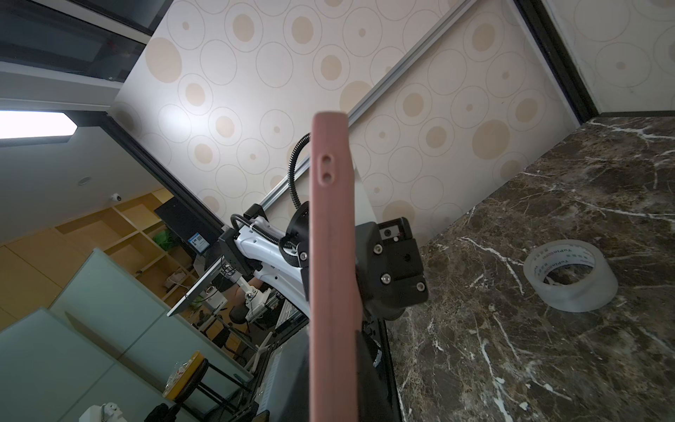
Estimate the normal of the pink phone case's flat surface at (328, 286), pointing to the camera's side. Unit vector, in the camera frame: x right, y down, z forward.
[0.03, -0.20, -0.98]
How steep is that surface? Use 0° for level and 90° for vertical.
70°
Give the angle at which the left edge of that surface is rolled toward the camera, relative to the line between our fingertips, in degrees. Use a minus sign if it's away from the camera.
2
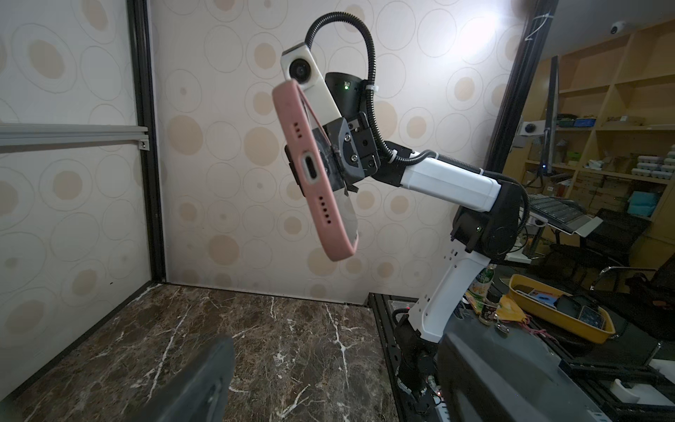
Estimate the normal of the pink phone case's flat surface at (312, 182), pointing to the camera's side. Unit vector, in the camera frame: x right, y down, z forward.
[-0.15, 0.05, -0.99]
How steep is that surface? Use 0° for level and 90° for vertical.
77°
